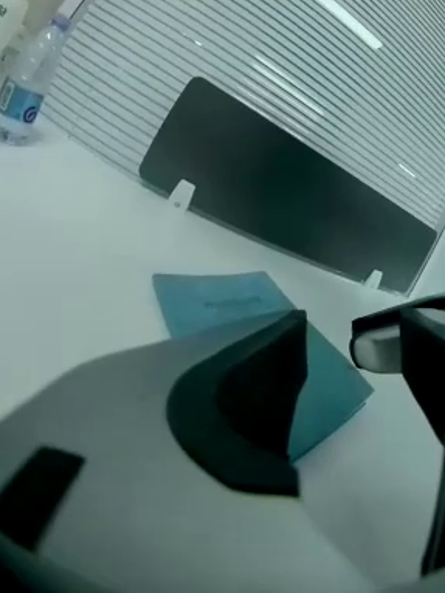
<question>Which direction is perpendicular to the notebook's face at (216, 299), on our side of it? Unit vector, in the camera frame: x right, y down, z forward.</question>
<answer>[0.24, -0.76, -0.60]</answer>
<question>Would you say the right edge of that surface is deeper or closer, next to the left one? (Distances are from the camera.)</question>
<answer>deeper</answer>
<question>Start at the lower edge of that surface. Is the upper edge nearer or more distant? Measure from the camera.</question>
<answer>more distant</answer>
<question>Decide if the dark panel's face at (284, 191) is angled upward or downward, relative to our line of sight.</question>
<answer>down</answer>
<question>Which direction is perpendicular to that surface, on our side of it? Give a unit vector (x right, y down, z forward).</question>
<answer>[-0.03, 0.54, -0.84]</answer>
